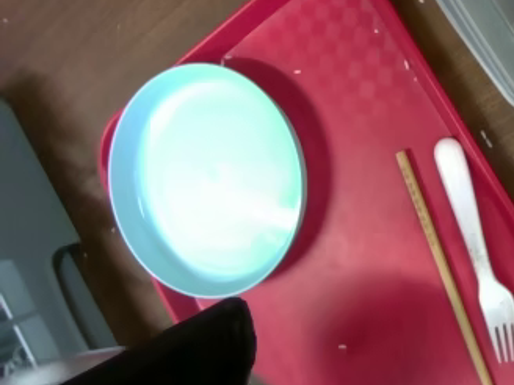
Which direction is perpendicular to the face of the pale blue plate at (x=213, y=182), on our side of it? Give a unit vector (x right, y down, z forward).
[-0.63, 0.13, -0.77]

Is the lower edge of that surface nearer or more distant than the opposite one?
More distant.

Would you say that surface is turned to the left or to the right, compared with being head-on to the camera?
Left.

